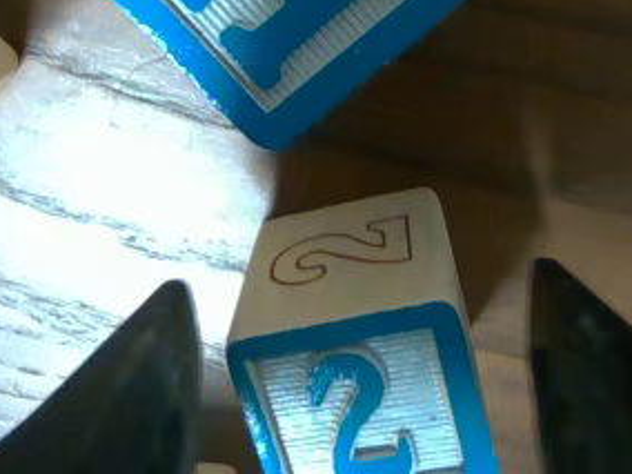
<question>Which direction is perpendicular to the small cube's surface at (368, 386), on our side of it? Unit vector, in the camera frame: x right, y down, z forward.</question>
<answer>[-0.07, 0.45, -0.89]</answer>
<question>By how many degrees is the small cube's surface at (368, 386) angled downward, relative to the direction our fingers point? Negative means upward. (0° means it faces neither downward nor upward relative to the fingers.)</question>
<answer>-11</answer>
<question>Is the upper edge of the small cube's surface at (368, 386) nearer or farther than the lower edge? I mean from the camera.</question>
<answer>Nearer.</answer>
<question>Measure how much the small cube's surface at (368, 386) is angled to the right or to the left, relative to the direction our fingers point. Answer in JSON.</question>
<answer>{"direction": "left", "degrees": 2}</answer>
